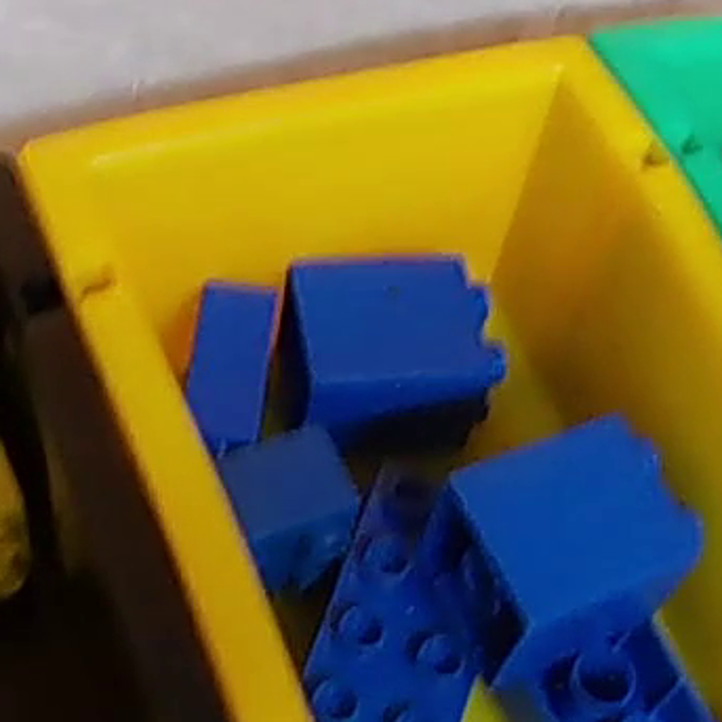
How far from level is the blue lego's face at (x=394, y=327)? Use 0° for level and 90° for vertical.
1 degree.
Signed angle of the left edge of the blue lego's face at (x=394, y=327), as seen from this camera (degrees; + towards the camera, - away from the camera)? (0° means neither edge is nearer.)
13
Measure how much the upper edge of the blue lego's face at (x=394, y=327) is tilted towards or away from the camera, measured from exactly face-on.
35 degrees away.
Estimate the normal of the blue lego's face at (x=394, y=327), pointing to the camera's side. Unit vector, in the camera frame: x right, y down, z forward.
(0.16, -0.54, -0.83)
